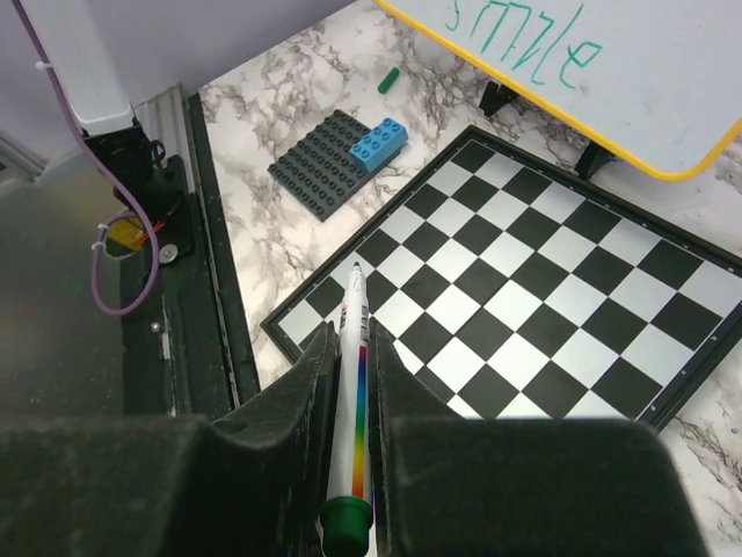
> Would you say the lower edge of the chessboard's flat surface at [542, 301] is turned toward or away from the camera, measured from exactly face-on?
toward
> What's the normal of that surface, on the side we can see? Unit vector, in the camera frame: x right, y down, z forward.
(-0.31, -0.47, -0.82)
